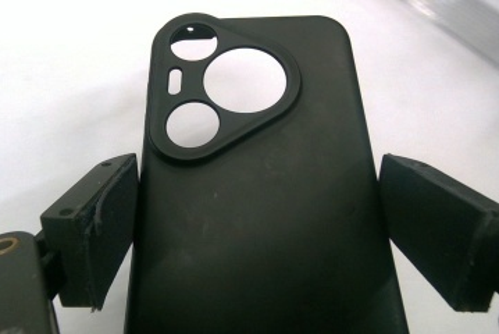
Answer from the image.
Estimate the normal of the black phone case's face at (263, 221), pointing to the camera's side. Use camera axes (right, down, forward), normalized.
[0.09, -0.34, -0.93]
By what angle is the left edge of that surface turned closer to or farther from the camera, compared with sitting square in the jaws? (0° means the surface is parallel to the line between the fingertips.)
Closer to the camera by 1°.
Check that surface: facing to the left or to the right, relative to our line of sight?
To the right.
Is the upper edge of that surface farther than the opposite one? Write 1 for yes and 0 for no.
1
